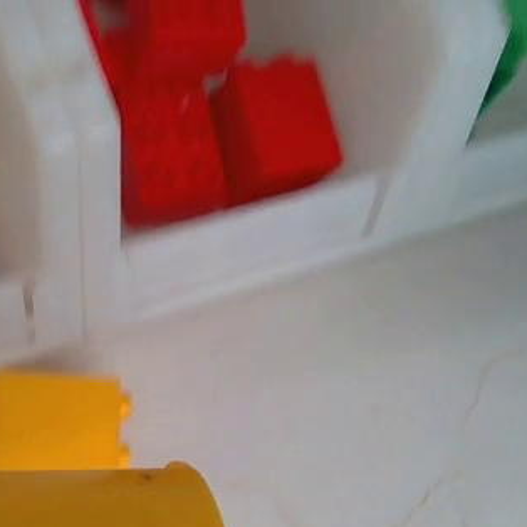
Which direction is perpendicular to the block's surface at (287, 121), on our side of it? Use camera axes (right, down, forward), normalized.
x=0.38, y=-0.30, z=-0.87
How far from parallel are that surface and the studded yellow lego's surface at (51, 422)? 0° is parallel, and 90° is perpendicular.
7°
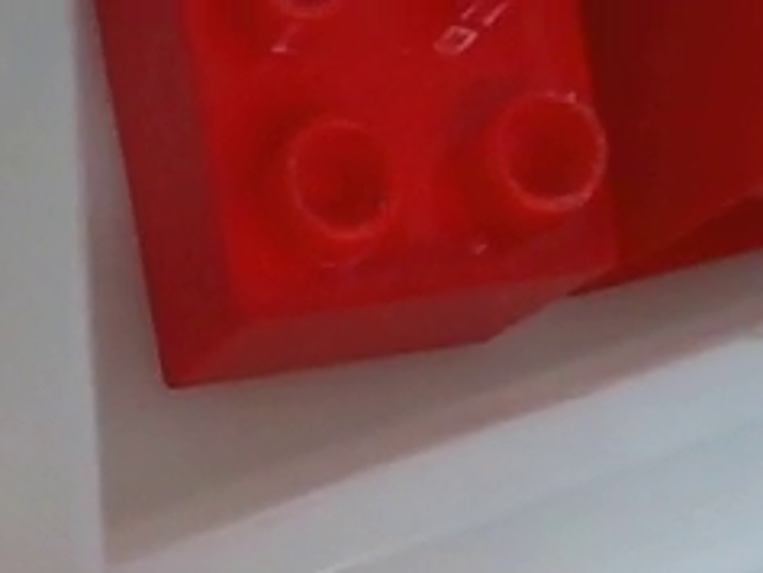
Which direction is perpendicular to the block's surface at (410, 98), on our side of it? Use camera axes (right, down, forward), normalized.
x=0.30, y=-0.24, z=-0.92
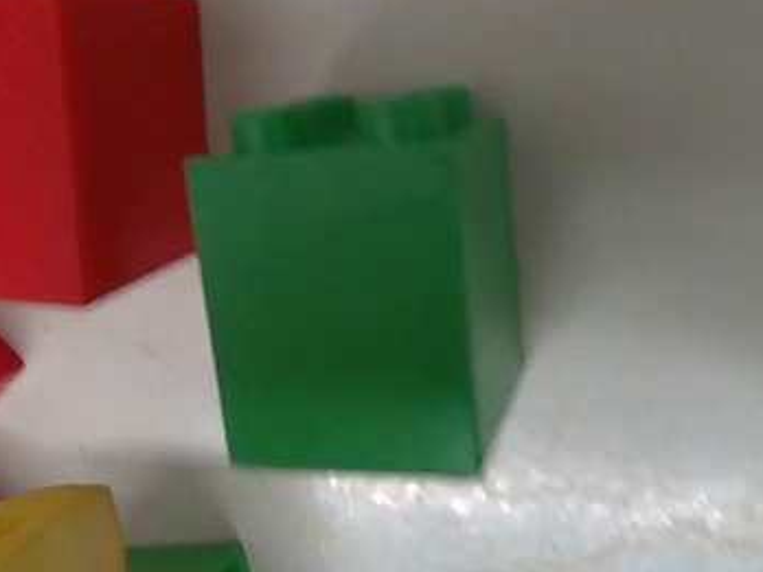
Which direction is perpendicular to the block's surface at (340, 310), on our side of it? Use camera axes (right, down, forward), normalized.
x=-0.29, y=0.28, z=-0.91
